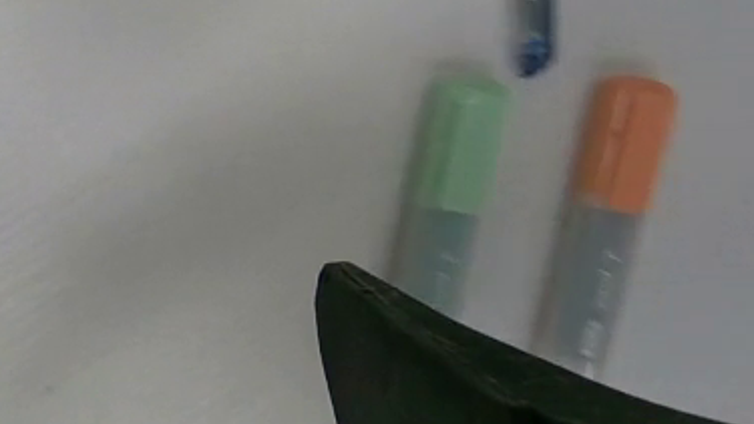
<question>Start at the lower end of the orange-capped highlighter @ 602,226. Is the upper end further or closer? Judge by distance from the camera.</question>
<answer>Closer.</answer>
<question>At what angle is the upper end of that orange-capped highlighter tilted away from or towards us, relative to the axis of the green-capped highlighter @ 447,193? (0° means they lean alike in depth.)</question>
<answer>4 degrees towards.</answer>
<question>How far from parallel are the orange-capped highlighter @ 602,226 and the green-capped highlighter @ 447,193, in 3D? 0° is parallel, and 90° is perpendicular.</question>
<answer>4 degrees.</answer>
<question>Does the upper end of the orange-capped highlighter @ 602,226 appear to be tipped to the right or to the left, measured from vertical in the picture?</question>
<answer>Right.</answer>
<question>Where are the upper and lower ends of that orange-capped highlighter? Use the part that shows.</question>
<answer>638,78 and 567,370</answer>
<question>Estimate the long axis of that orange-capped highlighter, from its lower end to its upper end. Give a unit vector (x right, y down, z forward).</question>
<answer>x=0.13, y=-0.94, z=-0.32</answer>
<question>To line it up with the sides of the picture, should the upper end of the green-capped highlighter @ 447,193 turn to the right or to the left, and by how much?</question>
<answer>Turn it 13 degrees left.</answer>
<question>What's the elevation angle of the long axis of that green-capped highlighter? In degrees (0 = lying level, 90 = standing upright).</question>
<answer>8 degrees.</answer>
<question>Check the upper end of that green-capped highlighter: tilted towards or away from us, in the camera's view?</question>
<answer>Towards.</answer>
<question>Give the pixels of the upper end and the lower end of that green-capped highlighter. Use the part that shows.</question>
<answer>474,76 and 421,308</answer>
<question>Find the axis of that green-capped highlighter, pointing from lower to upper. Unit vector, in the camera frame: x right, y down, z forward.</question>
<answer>x=0.19, y=-0.95, z=-0.26</answer>
